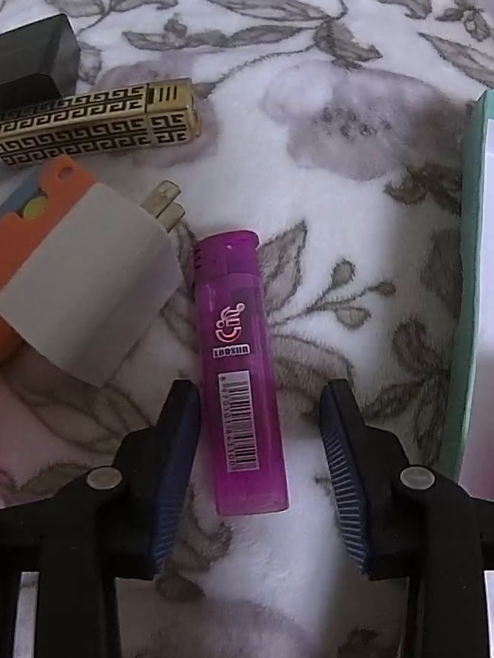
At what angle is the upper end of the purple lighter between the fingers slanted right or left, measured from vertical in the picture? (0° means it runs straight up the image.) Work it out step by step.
Ends: upper (222, 232); lower (255, 514)
Result: left by 7°
